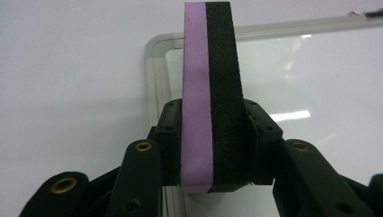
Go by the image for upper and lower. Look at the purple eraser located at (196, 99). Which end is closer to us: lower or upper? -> lower
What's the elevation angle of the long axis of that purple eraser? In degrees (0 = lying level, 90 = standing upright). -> 6°
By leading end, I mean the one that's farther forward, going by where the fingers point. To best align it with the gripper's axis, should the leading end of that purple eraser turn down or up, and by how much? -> turn it down by 52°
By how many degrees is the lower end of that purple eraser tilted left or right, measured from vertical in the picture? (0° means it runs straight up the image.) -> 0°
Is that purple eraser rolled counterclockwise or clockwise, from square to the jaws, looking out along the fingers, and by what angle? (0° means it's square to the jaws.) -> 0°
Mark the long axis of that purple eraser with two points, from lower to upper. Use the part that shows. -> (196, 193) and (196, 3)
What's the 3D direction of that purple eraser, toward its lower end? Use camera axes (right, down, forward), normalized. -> x=-0.01, y=0.94, z=-0.35
